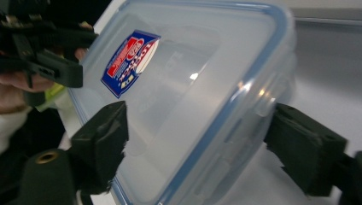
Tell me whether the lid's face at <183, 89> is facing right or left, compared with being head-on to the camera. Left.
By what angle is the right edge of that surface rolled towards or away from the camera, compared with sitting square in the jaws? 34° towards.
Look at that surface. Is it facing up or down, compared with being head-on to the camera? Up.
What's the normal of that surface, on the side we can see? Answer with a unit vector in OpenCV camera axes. (-0.55, -0.39, -0.74)
